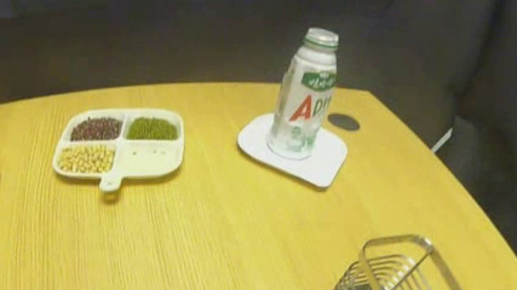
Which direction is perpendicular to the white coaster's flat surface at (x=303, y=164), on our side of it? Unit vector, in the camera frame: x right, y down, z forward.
(0.21, -0.81, -0.55)

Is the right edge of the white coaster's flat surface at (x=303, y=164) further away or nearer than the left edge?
Further away.

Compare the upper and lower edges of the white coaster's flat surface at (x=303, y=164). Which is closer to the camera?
The lower edge.

